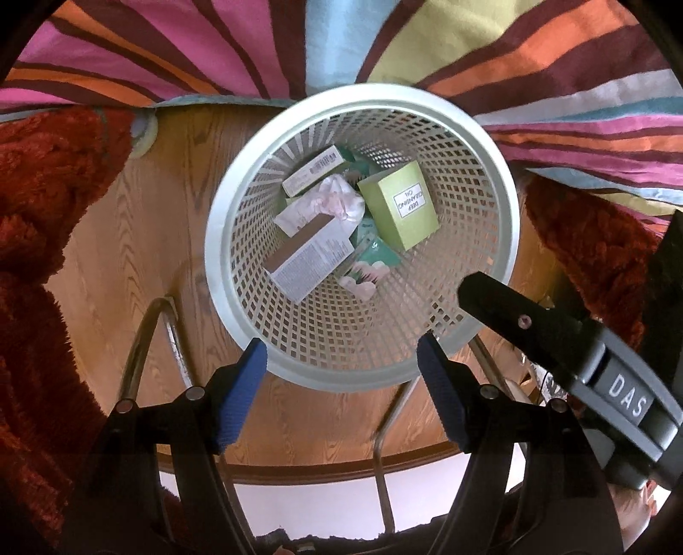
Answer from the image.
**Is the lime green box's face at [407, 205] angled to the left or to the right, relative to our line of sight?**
to the right

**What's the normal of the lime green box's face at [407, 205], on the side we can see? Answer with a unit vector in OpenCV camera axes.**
[0.32, 0.35, -0.88]

